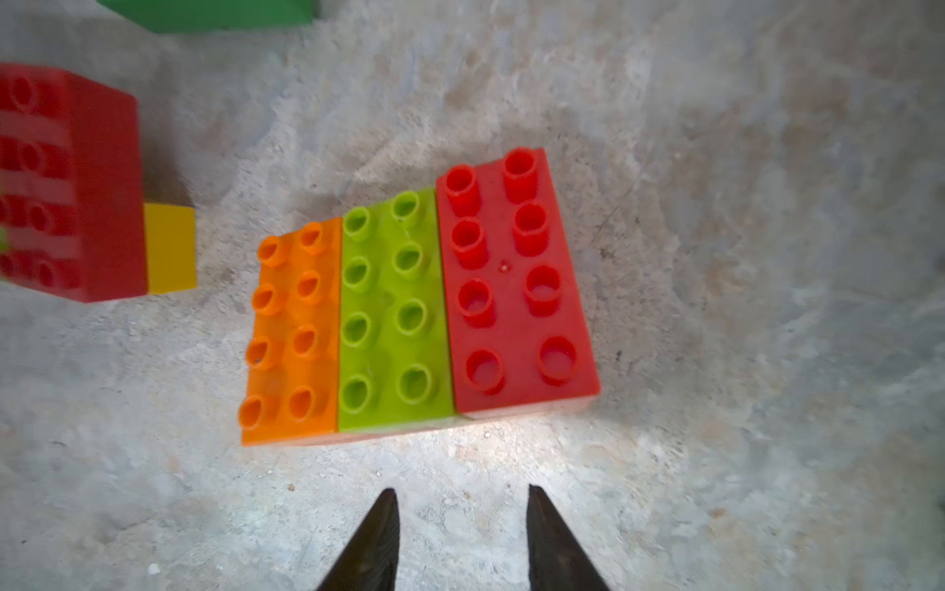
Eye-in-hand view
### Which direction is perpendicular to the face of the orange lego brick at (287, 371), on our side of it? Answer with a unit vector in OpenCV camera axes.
[-0.28, -0.31, -0.91]

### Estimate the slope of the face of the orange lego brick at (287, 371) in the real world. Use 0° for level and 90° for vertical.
28°

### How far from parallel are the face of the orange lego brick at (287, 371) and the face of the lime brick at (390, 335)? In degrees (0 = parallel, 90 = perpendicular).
2°

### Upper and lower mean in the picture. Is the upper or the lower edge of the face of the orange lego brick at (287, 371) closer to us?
lower

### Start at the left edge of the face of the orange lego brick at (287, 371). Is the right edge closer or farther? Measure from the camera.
closer

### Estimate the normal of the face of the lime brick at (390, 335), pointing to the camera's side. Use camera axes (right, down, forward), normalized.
[-0.24, -0.31, -0.92]

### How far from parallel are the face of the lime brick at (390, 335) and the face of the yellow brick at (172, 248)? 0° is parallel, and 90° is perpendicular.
79°

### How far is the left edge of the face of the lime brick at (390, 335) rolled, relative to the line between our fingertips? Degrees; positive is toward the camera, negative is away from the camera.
-16

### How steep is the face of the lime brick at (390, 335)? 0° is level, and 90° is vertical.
27°

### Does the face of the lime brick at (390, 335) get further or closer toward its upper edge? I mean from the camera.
further

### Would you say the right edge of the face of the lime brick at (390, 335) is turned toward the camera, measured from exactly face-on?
yes

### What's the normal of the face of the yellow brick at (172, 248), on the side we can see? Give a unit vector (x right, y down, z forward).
[0.98, 0.18, -0.11]

